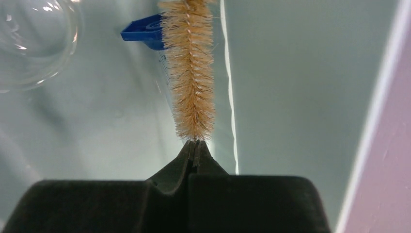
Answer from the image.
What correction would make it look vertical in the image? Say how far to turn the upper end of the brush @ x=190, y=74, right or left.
turn it right by 6 deg
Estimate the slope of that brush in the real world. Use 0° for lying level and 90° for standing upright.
11 deg
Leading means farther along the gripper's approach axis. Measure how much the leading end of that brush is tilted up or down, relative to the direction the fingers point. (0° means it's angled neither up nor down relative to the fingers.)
up by 57 deg
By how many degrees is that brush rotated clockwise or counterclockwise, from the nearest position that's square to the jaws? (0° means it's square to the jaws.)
counterclockwise by 6 deg
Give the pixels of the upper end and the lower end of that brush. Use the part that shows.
x=182, y=0 and x=197, y=140
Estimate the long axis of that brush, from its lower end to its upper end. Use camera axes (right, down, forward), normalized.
x=-0.09, y=-0.96, z=-0.27
